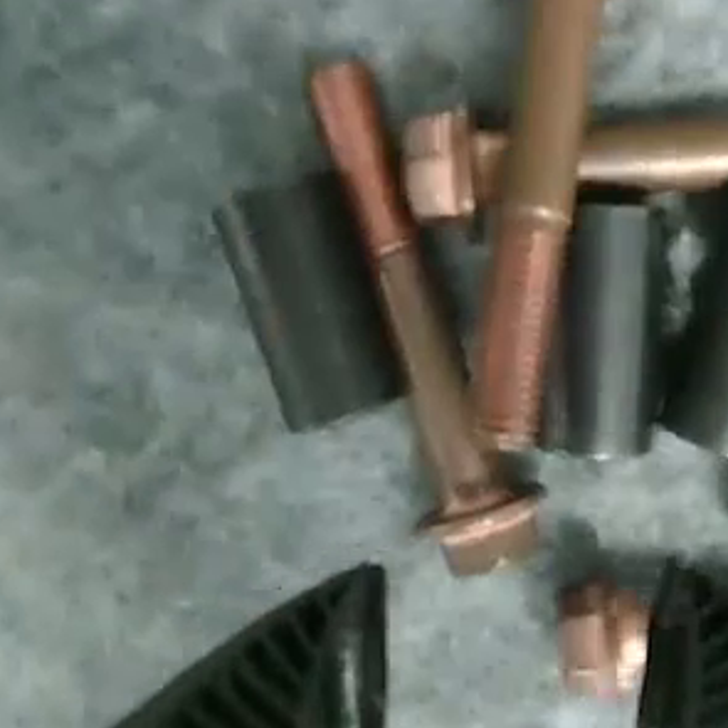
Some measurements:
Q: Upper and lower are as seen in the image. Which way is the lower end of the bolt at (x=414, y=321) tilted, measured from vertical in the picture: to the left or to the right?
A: right
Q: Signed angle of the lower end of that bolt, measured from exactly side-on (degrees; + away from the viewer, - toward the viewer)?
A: -2
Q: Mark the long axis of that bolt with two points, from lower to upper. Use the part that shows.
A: (x=492, y=569) and (x=332, y=63)
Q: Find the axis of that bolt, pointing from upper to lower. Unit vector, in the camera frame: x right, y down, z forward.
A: x=0.30, y=0.95, z=-0.01
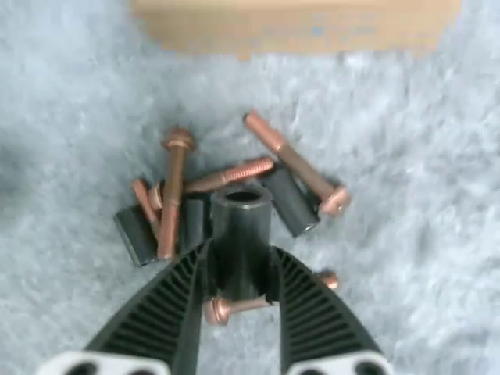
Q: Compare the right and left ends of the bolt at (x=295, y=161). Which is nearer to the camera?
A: right
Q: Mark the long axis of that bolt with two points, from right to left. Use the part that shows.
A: (x=344, y=208) and (x=246, y=115)
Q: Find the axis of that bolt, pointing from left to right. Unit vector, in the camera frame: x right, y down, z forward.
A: x=0.65, y=0.68, z=-0.33
